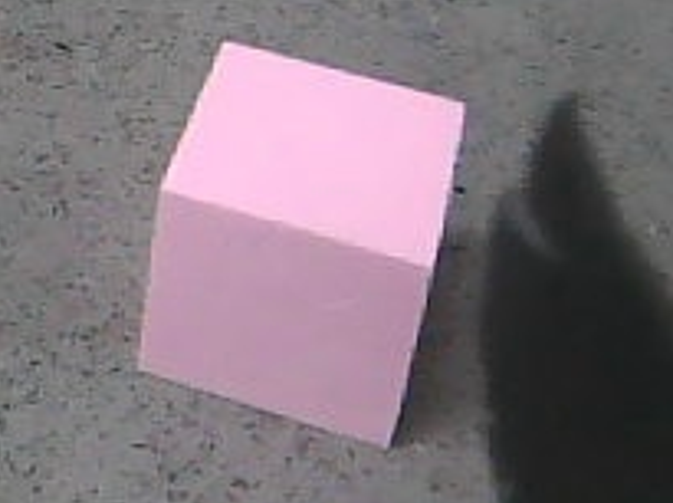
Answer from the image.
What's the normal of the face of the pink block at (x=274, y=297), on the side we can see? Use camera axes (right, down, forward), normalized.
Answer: (-0.22, 0.65, -0.73)
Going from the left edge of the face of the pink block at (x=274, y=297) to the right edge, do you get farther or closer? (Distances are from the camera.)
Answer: closer
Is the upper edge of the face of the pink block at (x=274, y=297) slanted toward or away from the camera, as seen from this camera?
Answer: toward the camera
